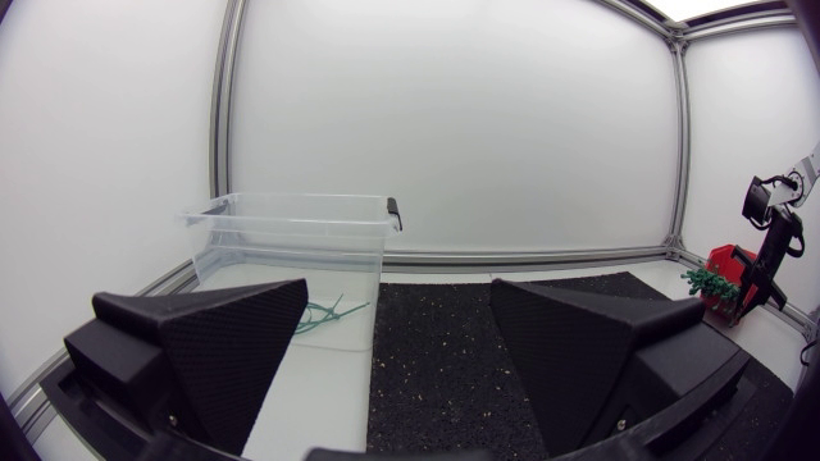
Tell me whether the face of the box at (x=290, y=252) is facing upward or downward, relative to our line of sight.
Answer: Down.
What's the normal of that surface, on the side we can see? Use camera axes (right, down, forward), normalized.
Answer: [0.05, 0.55, -0.83]
